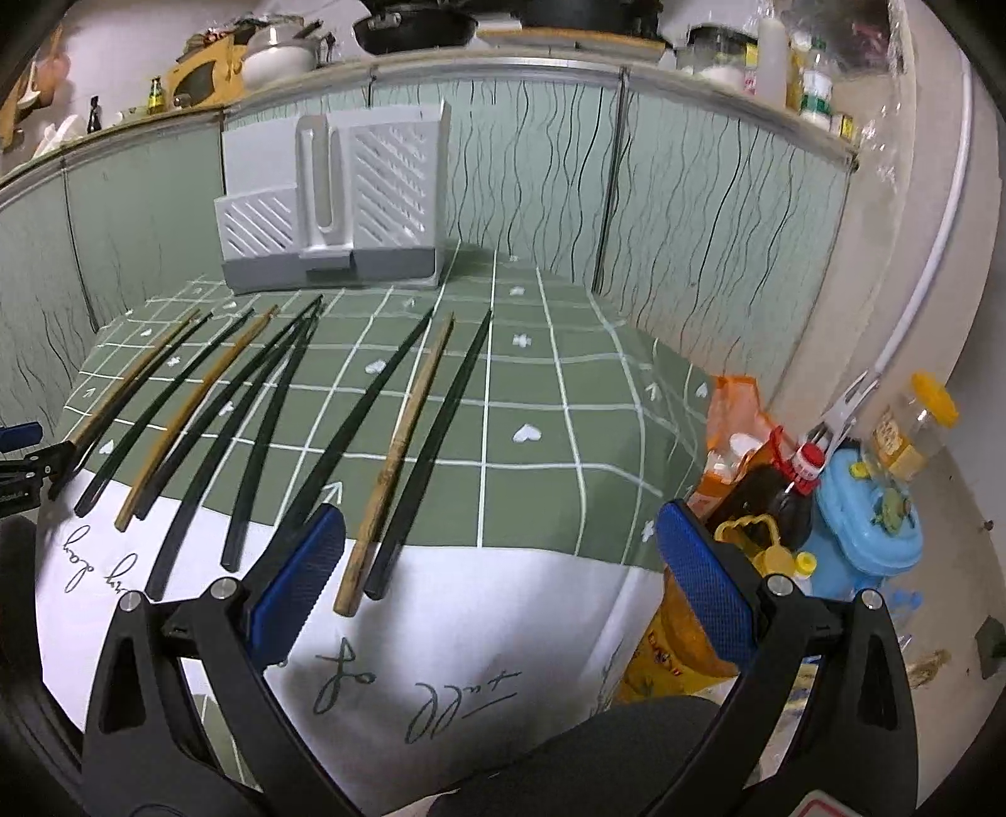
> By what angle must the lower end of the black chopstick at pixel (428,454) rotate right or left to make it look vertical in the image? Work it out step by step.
Ends: lower (370,598); upper (492,310)
Result: Turn it 23° right
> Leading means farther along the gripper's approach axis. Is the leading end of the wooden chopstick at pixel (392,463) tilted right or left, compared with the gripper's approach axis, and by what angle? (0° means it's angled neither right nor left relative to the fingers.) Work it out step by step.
Ends: upper (453,313); lower (340,614)
Axis, lower to upper (right, down, forward): (0.09, -0.66, 0.75)
Fingers: (-0.01, -0.27, 0.96)
Result: 7° right
